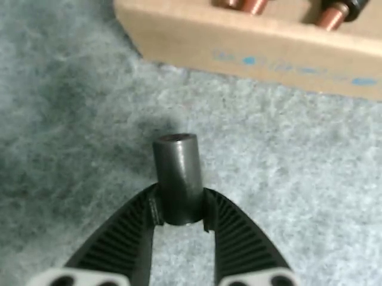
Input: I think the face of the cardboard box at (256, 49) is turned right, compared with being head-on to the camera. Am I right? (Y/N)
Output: N
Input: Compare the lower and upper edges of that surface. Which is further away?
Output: the lower edge
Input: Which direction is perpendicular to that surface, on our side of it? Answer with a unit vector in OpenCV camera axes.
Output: (-0.18, 0.98, -0.03)
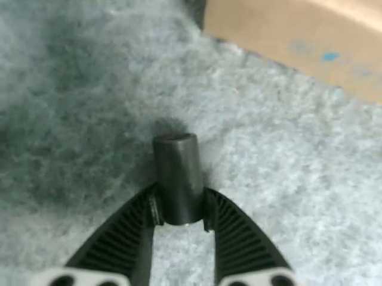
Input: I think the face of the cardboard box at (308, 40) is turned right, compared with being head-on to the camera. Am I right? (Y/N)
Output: N
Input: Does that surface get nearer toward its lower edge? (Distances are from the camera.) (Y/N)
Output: N
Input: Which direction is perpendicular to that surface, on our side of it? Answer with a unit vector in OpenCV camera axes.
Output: (-0.37, 0.93, 0.01)
